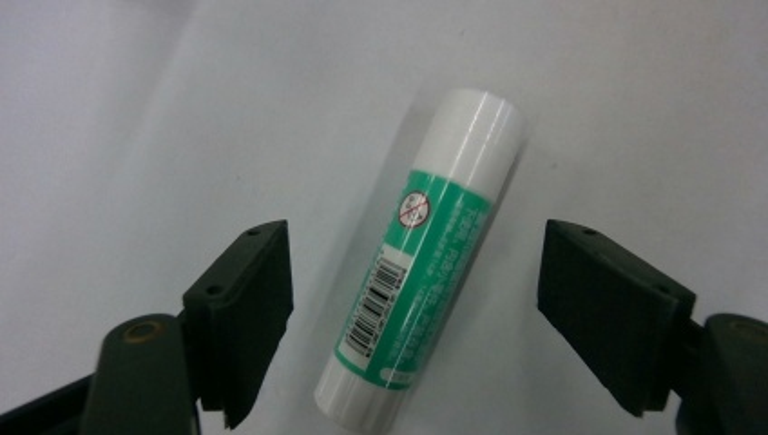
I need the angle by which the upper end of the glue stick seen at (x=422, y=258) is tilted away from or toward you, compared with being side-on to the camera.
Toward by 5 degrees
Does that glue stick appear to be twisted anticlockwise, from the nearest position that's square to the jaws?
No
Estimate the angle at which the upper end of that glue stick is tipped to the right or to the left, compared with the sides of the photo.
Right by 24 degrees
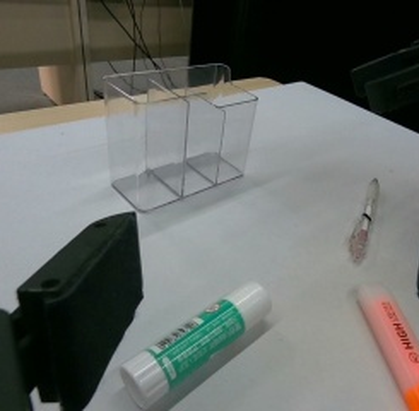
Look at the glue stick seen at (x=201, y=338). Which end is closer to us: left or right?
Left
